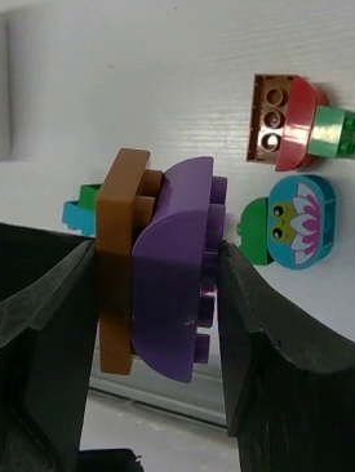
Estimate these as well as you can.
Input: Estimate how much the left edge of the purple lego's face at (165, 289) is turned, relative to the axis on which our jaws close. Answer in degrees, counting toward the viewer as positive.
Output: -6
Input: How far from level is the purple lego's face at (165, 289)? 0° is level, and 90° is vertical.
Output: 34 degrees
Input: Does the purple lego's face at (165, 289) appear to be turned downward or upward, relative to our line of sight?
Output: Downward
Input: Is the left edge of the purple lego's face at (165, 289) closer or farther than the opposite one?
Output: Farther
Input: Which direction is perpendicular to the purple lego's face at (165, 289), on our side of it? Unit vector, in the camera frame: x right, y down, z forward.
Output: x=-0.12, y=0.55, z=-0.82
